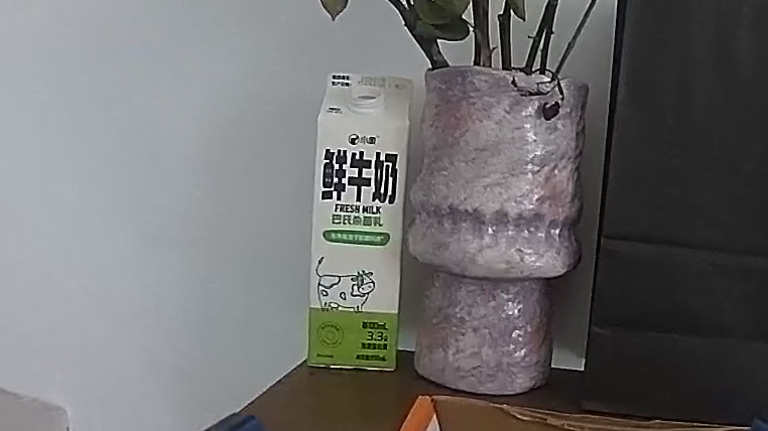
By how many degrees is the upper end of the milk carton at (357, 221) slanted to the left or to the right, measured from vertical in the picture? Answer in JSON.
{"direction": "right", "degrees": 3}
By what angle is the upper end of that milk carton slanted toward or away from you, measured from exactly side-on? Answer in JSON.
{"direction": "toward", "degrees": 6}
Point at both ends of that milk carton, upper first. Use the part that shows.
(365, 74) and (352, 369)
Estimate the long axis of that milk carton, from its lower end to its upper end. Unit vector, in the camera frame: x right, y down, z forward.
x=0.05, y=-0.99, z=-0.09
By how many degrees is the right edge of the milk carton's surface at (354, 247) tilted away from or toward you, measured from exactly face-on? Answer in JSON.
{"direction": "toward", "degrees": 5}
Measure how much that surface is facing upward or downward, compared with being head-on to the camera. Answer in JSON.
{"direction": "down", "degrees": 8}
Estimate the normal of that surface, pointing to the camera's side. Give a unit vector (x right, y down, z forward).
x=-0.04, y=0.09, z=-0.99
